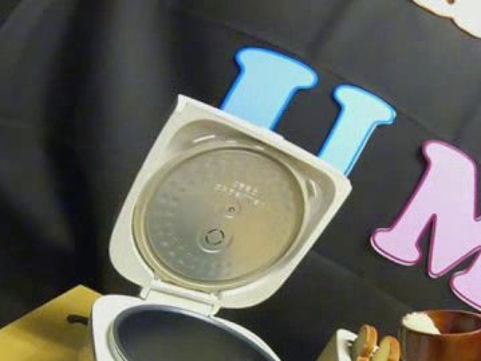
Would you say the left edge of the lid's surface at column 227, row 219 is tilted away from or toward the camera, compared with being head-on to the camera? toward the camera
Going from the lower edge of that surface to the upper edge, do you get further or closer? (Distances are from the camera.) closer
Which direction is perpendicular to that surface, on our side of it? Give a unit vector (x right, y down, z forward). [0.29, 0.26, -0.92]
